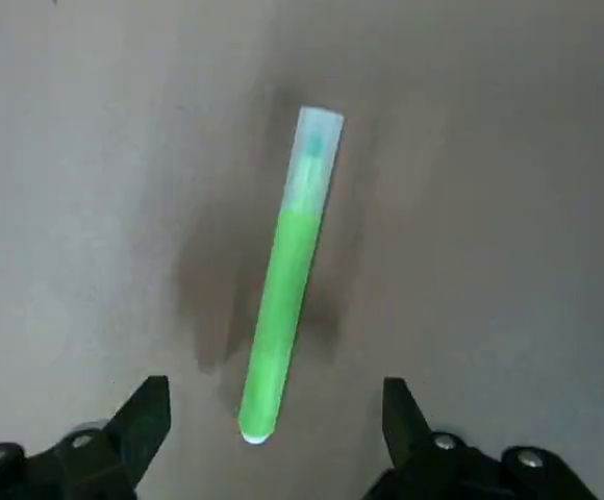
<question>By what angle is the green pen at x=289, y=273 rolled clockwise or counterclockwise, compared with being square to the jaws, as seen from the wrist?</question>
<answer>CW by 12°.</answer>
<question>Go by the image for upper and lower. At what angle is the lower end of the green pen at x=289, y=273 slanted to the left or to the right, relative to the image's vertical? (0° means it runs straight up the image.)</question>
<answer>Left by 12°.</answer>
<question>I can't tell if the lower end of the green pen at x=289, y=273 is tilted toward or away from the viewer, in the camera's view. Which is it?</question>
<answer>Away.</answer>
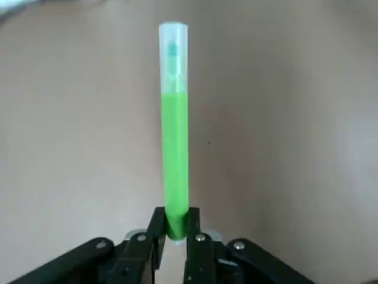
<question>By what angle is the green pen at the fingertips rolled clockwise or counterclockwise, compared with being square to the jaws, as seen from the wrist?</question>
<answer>CCW by 1°.</answer>
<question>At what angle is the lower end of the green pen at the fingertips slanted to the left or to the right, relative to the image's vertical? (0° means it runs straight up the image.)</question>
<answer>Right by 2°.</answer>
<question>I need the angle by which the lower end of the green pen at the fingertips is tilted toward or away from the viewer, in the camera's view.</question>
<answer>Away by 11°.</answer>
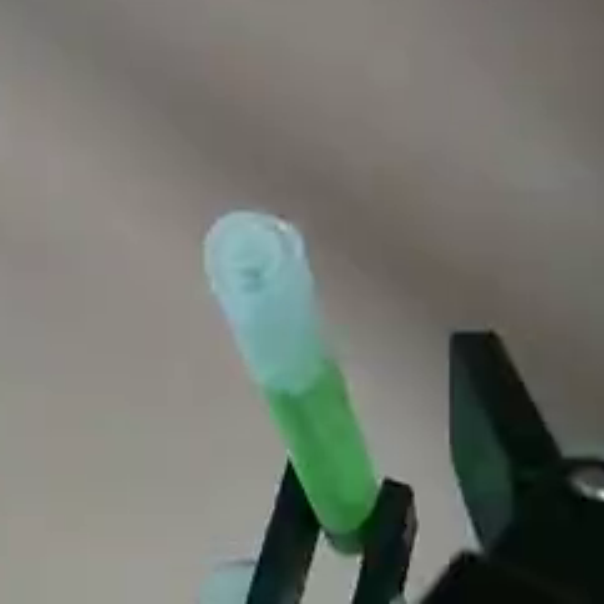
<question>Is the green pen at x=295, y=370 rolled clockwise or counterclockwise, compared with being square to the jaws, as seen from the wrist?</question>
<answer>CCW.</answer>
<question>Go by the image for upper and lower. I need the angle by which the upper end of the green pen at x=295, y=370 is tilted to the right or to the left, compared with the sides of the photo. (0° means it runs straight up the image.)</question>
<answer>Left by 21°.</answer>
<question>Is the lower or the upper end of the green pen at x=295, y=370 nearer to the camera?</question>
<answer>Upper.</answer>
